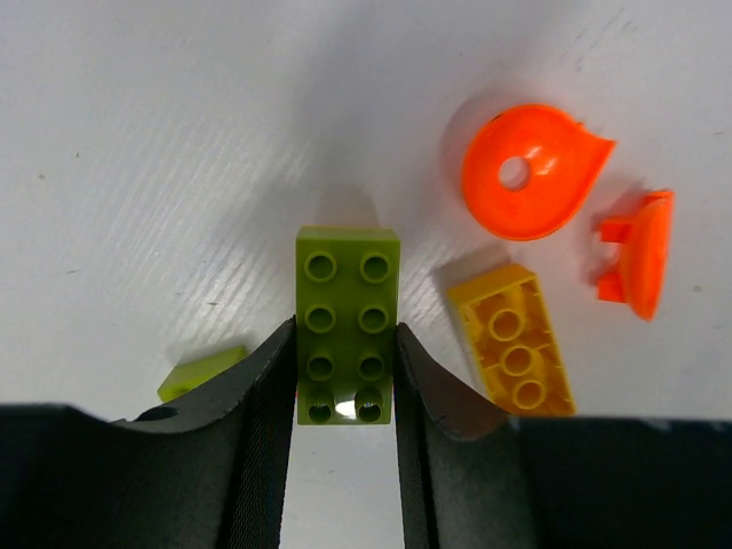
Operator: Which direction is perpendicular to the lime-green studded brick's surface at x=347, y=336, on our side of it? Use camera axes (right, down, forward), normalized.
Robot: (0.06, 0.21, -0.98)
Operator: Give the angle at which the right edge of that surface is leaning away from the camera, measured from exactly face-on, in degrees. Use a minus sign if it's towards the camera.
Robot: 1
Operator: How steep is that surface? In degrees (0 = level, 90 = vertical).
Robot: 3°
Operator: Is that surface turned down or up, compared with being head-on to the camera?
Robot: down
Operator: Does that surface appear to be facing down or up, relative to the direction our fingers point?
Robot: up
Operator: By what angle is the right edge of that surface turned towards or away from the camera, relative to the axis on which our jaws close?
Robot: 4° away
